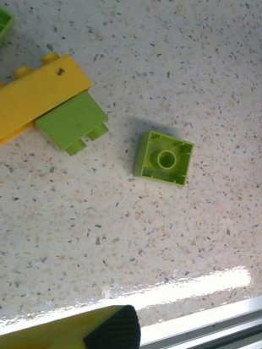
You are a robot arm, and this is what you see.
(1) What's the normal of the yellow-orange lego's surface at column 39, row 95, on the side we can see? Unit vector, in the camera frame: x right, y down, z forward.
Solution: [0.22, 0.00, -0.98]
